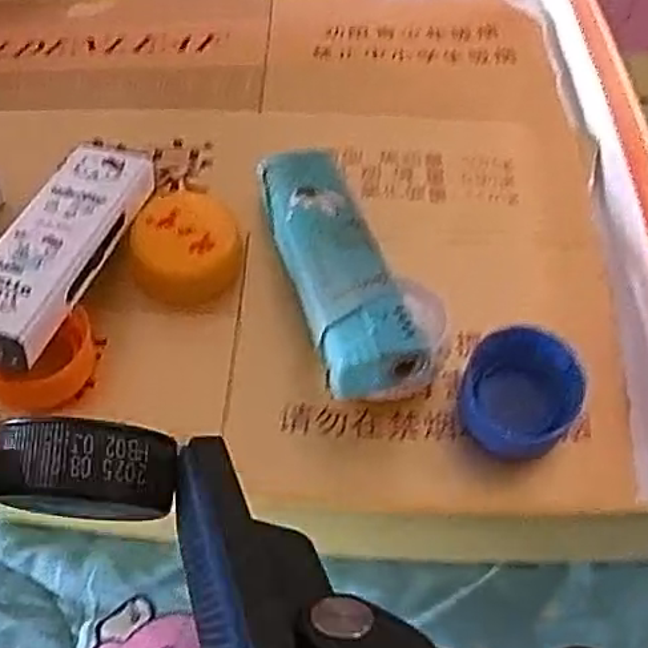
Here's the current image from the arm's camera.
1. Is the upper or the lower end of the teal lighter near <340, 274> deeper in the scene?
the upper end
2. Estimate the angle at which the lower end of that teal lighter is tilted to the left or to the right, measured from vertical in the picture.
23 degrees to the right
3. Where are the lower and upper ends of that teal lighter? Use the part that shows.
<391, 403> and <285, 147>
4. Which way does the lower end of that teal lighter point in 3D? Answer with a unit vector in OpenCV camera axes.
x=0.26, y=0.70, z=-0.67
